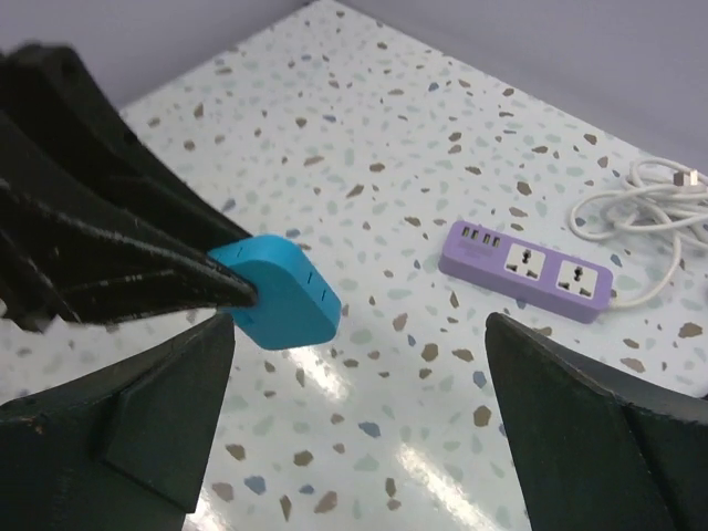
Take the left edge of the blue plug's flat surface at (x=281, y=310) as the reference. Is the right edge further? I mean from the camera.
Nope.
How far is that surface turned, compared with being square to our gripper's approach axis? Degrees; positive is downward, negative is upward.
-6
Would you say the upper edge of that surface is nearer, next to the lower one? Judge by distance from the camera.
Yep.
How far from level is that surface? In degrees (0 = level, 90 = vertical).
76 deg.
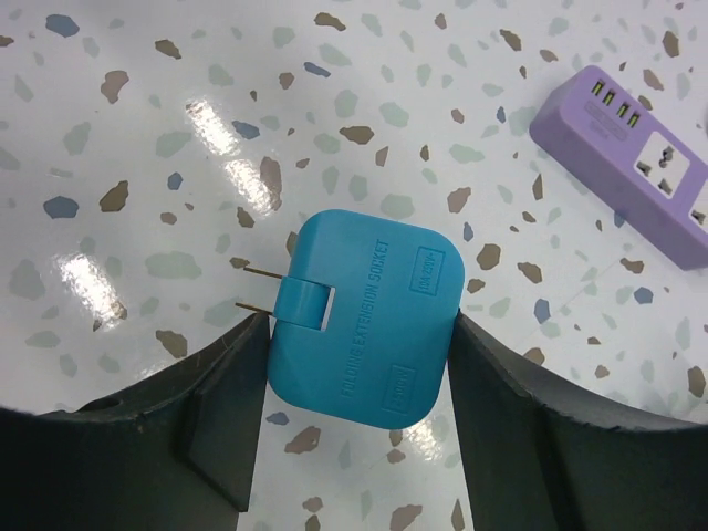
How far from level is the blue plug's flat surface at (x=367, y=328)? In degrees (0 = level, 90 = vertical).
13 deg.
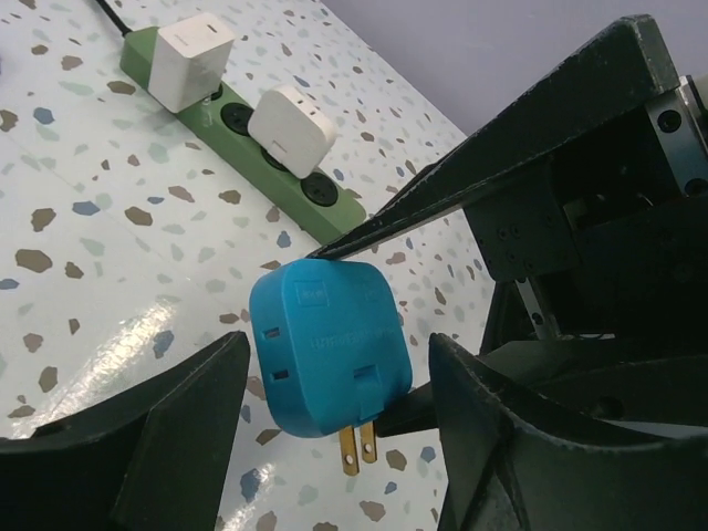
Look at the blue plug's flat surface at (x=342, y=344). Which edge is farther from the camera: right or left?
Right.
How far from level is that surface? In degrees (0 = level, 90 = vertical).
18 deg.
